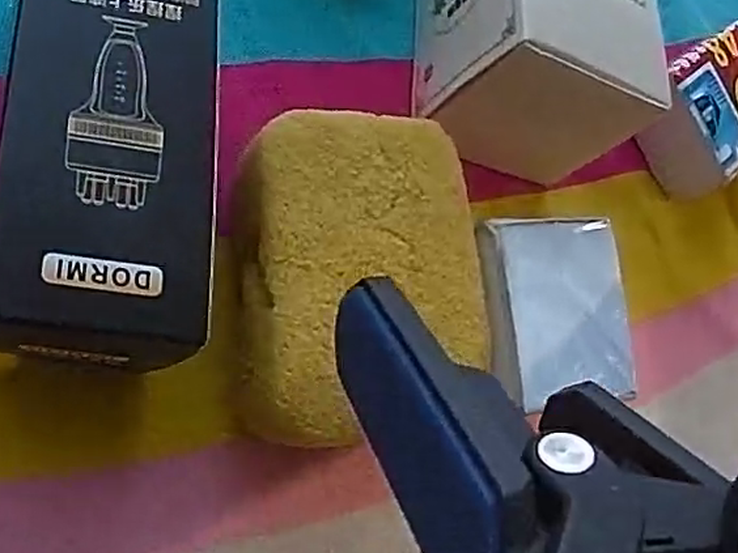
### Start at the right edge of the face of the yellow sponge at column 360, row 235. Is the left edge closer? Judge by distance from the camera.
yes

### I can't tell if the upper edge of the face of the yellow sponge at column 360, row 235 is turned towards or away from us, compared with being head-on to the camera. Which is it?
away

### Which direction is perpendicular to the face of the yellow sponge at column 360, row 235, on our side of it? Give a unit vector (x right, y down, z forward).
(0.46, -0.22, -0.86)

